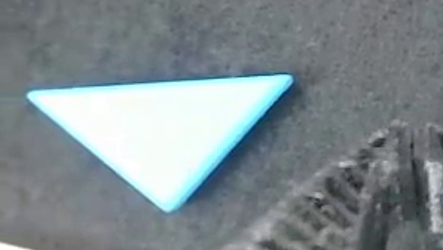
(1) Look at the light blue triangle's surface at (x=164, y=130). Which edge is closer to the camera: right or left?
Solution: right
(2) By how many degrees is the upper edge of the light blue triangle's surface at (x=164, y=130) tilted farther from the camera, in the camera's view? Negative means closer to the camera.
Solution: 0
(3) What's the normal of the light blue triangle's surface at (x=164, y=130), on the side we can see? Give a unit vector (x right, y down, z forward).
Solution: x=-0.18, y=-0.01, z=-0.98
